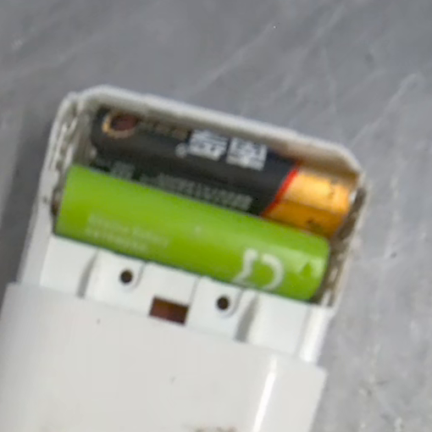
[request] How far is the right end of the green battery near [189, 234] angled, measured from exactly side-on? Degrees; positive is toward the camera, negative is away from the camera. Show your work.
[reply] Ends: right [324, 275]; left [60, 196]
Axis, left to right (right, down, forward): [0.95, 0.30, 0.11]
Result: -5
